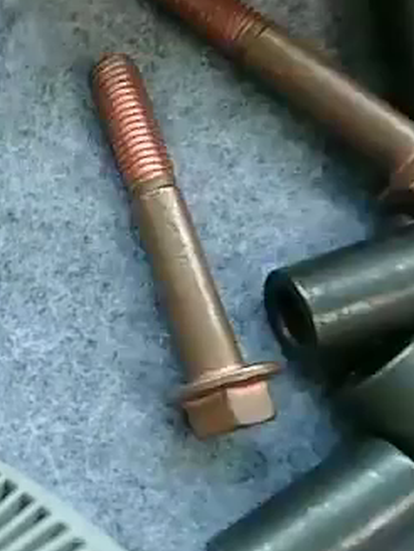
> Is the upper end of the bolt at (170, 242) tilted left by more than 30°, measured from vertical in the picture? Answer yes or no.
no
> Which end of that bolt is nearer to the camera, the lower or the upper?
lower
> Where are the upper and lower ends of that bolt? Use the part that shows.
(104, 54) and (236, 429)
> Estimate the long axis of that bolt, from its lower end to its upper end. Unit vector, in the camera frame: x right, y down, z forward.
(-0.32, -0.92, 0.22)
